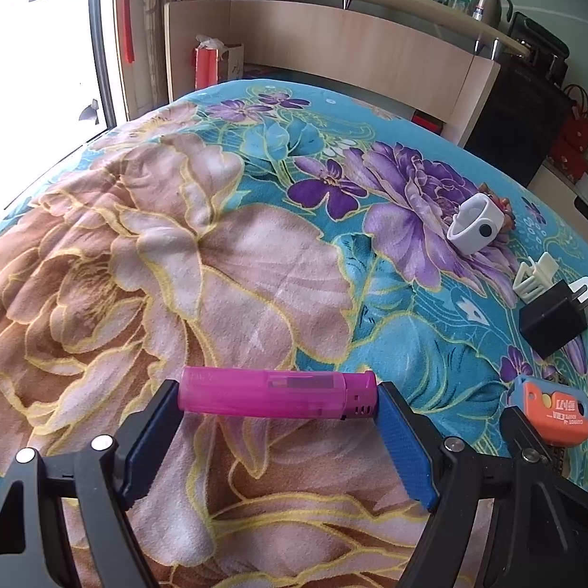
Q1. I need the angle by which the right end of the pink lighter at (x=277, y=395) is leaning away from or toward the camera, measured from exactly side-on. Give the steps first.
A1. Ends: right (x=376, y=393); left (x=178, y=391)
Axis, left to right (right, down, forward): [1.00, 0.02, 0.08]
Result: 2 degrees away from the camera.

